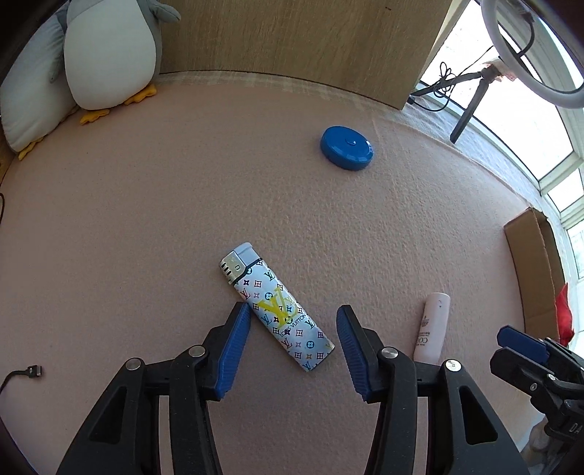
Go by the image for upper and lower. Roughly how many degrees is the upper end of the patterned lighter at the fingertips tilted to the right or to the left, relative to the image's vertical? left by 39 deg
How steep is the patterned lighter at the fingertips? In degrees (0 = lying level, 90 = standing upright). 1 deg
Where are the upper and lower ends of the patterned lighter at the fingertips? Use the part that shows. <232, 250> and <321, 361>
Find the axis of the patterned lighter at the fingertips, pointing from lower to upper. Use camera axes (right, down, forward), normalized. x=-0.62, y=-0.76, z=0.18
